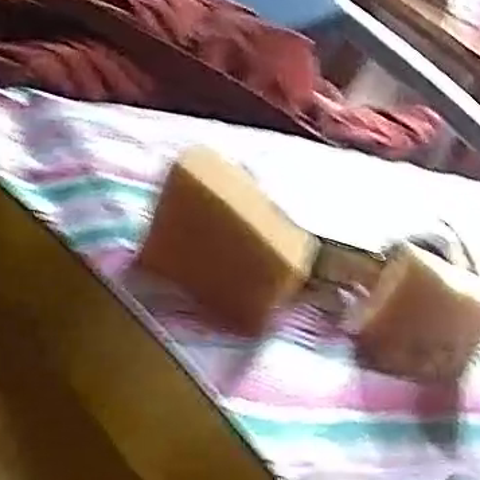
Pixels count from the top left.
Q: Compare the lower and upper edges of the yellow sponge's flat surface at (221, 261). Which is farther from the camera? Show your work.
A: Normal (right, down, forward): [-0.27, 0.23, -0.93]
Result: lower
